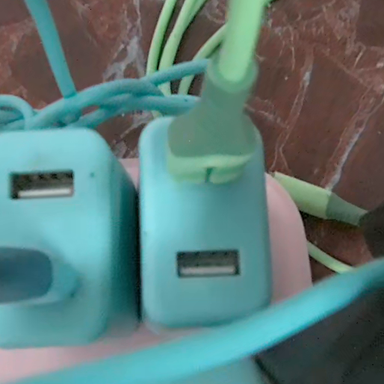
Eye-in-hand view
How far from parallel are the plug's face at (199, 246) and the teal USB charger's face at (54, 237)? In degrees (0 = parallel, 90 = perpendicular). 4 degrees
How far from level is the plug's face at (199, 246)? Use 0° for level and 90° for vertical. 3 degrees
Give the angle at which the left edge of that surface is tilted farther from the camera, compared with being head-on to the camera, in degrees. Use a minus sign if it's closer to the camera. -5
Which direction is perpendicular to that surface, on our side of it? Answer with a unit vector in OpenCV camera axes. x=0.07, y=-0.21, z=-0.97
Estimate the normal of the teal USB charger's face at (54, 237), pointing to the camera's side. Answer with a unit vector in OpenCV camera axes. x=0.00, y=-0.23, z=-0.97
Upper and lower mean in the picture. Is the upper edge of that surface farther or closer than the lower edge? Farther
